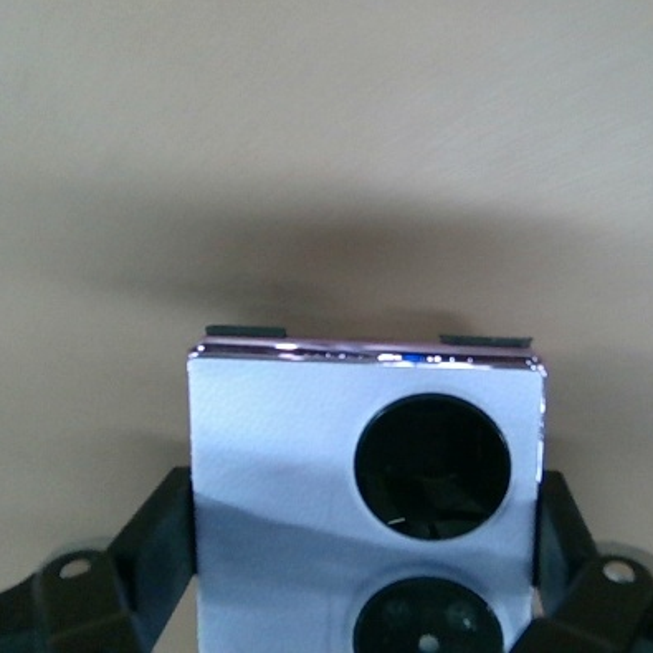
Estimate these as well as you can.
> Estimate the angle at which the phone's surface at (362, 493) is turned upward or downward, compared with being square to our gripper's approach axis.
2 degrees down
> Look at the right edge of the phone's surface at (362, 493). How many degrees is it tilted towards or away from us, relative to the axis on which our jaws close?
3 degrees towards
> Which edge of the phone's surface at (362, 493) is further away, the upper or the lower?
Lower
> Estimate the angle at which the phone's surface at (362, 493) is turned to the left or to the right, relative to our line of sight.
7 degrees left
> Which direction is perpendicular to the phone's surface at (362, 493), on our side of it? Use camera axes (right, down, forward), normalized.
(-0.17, 0.25, -0.95)
